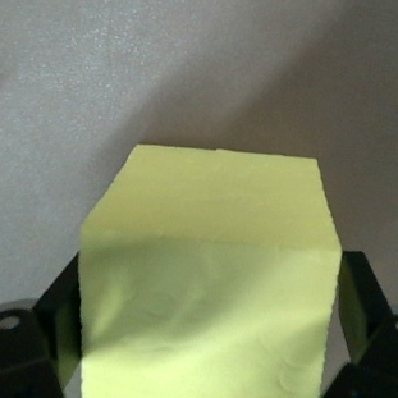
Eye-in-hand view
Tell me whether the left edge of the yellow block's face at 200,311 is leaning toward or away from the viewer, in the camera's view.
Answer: Away
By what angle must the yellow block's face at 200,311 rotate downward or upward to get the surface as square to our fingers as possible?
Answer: Turn it 8° up
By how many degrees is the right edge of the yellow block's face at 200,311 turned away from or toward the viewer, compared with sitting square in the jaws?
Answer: 2° toward
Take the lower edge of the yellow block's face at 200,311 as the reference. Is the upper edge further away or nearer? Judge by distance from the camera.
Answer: Nearer
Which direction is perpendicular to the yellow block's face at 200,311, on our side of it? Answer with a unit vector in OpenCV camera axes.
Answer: (-0.13, 0.41, -0.90)
